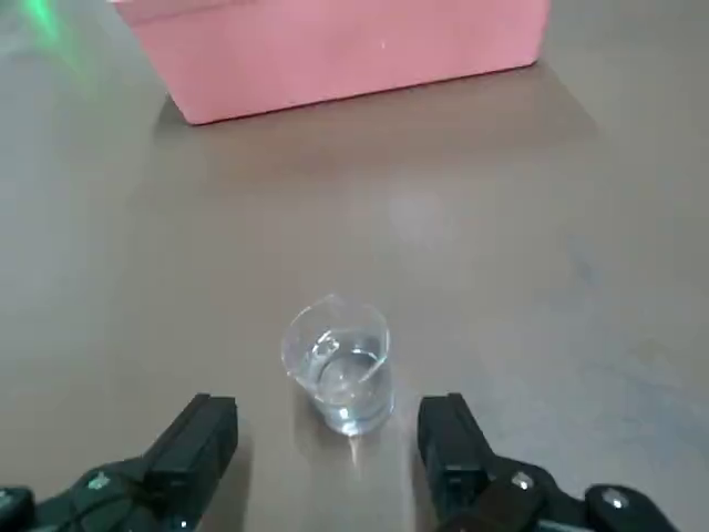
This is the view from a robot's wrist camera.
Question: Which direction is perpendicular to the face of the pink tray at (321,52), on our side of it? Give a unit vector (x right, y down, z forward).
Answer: x=0.07, y=0.80, z=-0.59

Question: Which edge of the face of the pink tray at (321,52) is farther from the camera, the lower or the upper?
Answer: Lower

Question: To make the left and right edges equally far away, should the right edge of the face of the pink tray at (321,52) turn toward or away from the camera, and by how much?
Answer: Turn it 1° toward the camera

